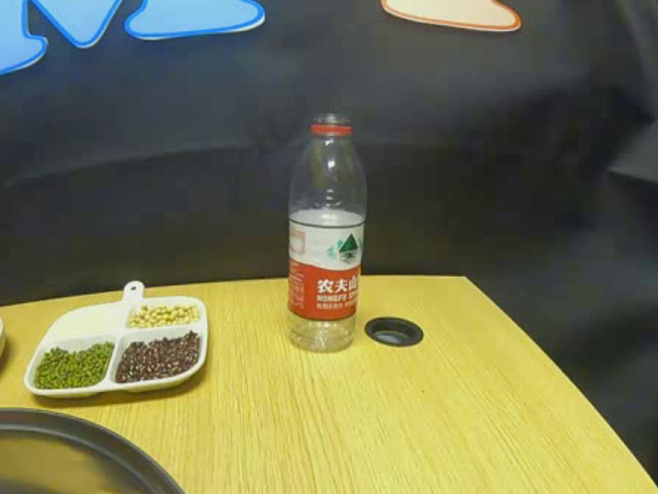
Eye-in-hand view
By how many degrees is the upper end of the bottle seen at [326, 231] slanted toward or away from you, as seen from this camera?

toward by 3 degrees

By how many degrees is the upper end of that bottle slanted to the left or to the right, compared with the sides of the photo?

right by 4 degrees

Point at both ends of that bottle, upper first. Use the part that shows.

[332, 114] and [316, 350]

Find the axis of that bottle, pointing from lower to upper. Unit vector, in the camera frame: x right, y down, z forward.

[0.07, -0.99, -0.09]

